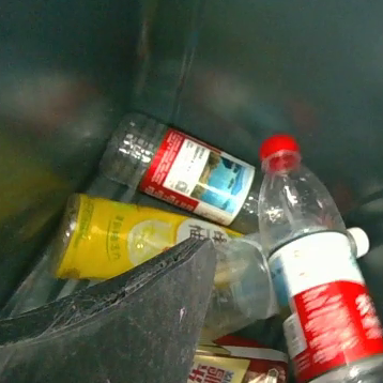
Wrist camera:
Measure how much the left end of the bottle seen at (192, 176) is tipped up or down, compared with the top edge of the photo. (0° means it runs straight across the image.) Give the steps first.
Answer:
Ends: left (111, 137); right (266, 210)
Result: 25 degrees up
